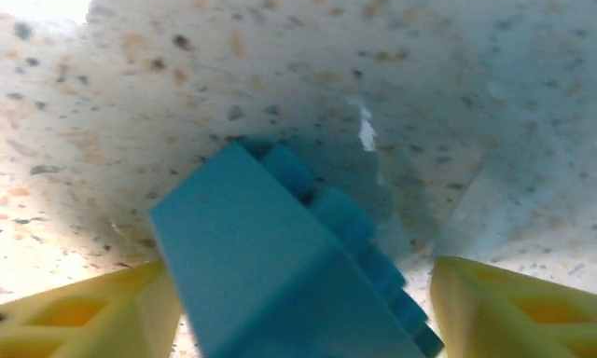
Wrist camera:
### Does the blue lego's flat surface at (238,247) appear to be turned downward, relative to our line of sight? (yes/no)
no

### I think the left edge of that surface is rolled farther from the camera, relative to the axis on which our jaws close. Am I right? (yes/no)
yes

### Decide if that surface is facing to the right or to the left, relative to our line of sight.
left

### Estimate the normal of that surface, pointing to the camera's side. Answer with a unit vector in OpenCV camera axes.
[-0.40, -0.59, -0.70]

